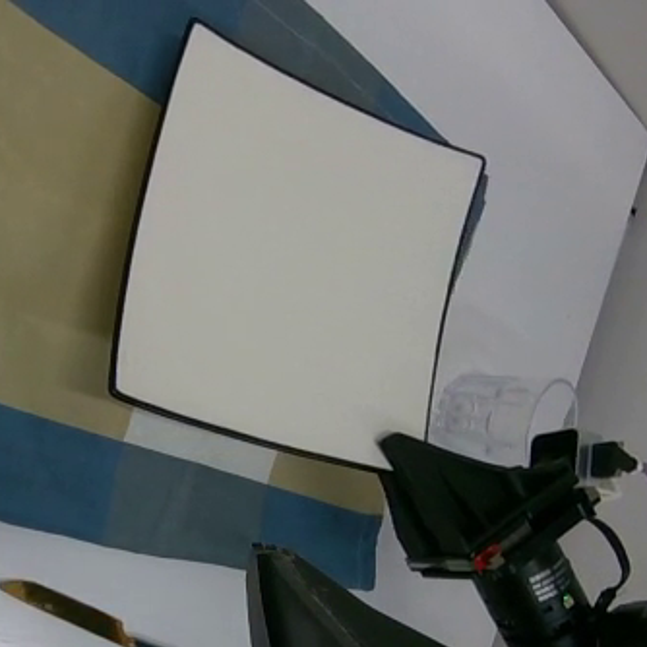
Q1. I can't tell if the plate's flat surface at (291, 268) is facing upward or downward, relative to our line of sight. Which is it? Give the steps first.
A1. Normal (right, down, forward): x=0.53, y=-0.16, z=-0.84
Result: Up.

